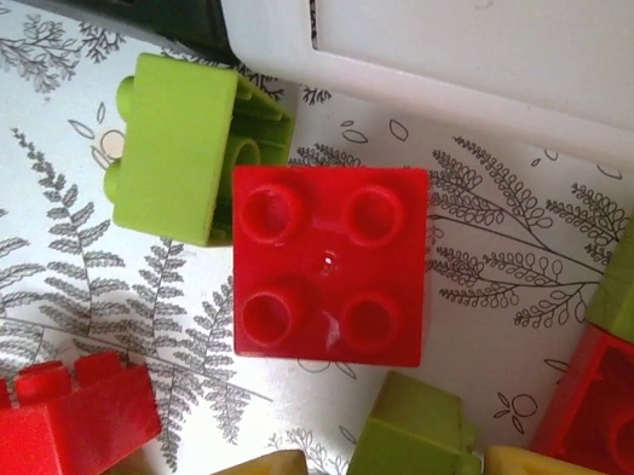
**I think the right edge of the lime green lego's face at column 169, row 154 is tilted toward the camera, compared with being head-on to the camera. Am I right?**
Yes

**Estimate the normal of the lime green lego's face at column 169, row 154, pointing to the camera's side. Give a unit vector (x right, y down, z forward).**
x=-0.29, y=-0.01, z=-0.96

